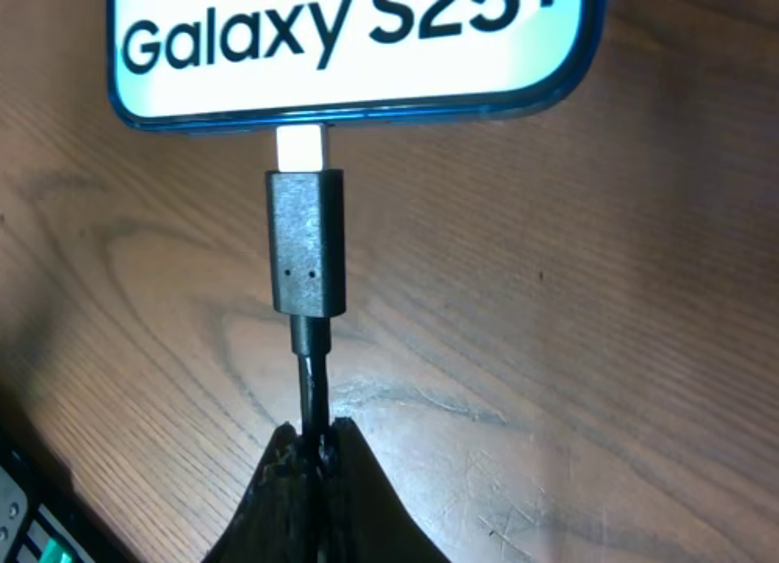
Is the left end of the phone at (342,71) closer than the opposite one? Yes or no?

No.

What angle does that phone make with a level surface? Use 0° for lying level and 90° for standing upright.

6°.

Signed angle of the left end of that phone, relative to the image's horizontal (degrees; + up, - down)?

-1

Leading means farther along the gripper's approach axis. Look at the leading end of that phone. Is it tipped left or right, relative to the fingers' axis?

Left.

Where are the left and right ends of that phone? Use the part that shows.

(106,75) and (593,69)

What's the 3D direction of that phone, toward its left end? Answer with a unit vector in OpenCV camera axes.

(-0.97, -0.13, 0.19)

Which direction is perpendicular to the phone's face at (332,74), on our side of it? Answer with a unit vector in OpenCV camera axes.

(-0.20, 0.10, -0.97)

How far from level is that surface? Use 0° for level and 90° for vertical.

11°.

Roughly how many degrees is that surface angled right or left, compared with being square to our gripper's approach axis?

22° left.

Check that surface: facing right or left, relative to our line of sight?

Left.

